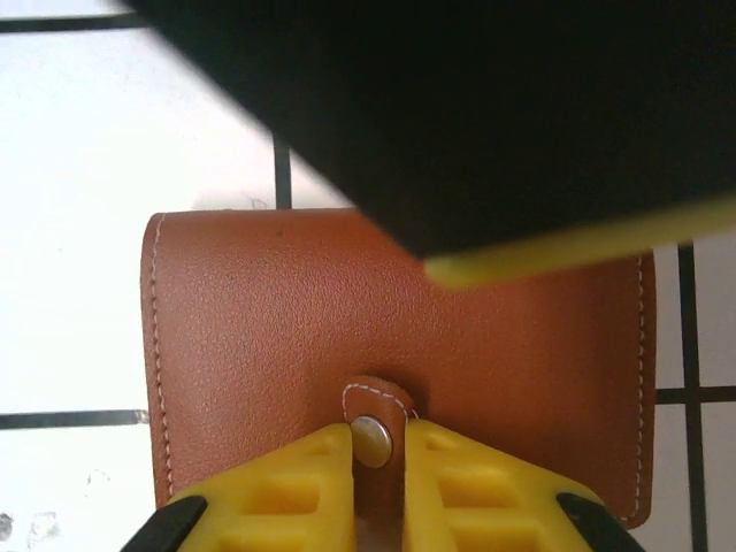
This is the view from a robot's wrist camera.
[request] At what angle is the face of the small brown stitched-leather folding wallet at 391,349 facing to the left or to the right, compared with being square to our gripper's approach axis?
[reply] left by 2°
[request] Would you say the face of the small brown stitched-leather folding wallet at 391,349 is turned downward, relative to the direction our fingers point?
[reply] no
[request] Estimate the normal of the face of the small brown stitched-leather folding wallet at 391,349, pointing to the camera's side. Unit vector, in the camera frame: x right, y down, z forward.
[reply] (-0.04, 0.01, -1.00)
